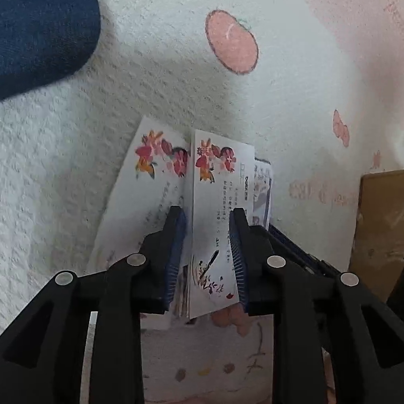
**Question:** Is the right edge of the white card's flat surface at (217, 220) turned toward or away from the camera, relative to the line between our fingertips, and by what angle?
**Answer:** away by 35 degrees

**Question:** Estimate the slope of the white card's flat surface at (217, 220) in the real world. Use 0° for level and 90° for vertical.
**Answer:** 2 degrees

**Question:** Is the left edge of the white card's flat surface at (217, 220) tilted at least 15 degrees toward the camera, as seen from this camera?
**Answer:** yep

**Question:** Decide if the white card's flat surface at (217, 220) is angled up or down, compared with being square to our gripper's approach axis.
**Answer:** up

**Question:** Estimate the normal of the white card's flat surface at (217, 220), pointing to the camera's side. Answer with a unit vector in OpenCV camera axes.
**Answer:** x=0.55, y=0.06, z=-0.84

